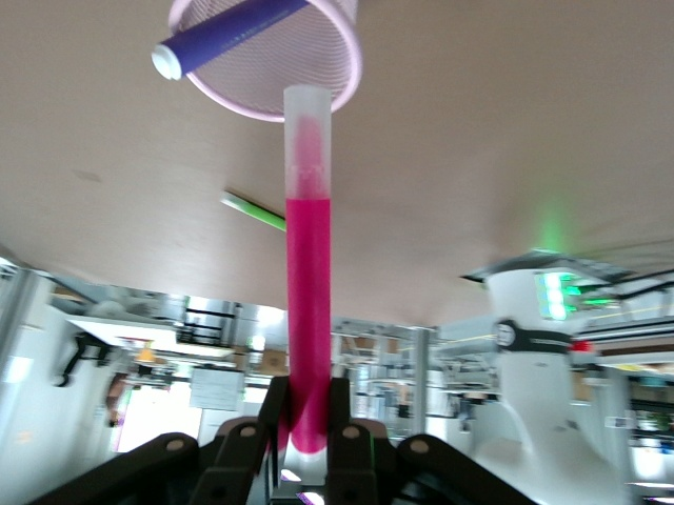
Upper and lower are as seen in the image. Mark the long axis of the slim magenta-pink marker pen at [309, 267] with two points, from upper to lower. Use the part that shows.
[308, 85] and [311, 453]
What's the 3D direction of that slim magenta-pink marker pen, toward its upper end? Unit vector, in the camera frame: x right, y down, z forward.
[0.00, -0.99, -0.17]
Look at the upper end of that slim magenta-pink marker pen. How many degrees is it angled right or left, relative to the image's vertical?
0°
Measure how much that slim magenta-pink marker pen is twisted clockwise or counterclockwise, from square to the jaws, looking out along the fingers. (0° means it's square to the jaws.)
clockwise by 1°
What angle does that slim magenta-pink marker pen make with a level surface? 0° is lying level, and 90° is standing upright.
60°
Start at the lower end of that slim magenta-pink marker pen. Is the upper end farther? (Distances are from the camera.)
no
